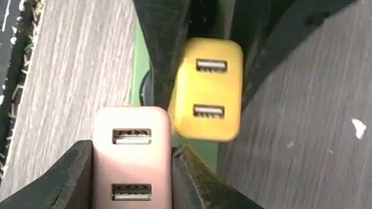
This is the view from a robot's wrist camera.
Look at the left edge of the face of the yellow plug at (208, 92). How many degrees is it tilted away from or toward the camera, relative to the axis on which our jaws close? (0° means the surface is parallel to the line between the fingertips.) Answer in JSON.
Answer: {"direction": "toward", "degrees": 4}
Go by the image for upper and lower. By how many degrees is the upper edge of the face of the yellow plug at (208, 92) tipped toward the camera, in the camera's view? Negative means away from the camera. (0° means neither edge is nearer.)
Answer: -2
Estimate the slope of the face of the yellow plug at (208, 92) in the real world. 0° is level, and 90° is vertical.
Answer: 11°
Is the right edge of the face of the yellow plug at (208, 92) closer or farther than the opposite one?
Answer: Farther
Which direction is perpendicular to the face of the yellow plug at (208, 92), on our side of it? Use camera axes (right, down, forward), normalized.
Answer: [0.17, 0.00, -0.99]
